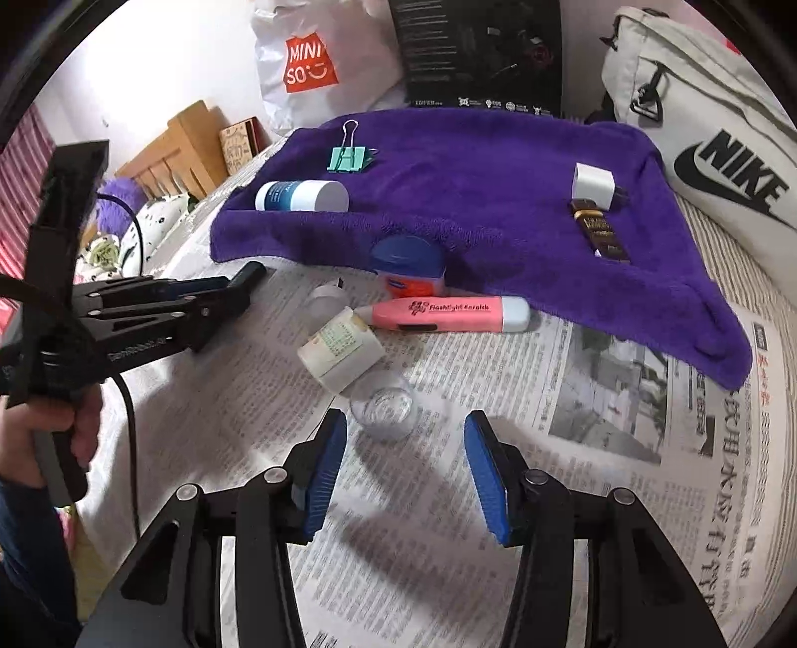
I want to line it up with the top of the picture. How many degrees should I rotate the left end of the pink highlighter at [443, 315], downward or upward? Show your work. Ends: left [355, 318]; right [531, 313]
Result: Turn it upward by 2°.
